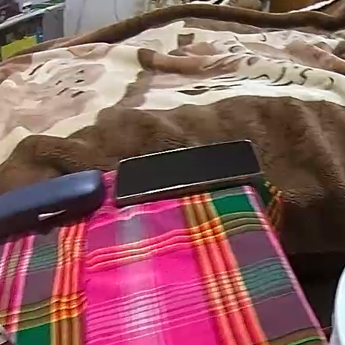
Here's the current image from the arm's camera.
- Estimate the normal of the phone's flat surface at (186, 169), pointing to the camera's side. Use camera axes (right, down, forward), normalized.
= [-0.13, -0.82, -0.56]
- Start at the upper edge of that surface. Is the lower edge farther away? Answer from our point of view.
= No
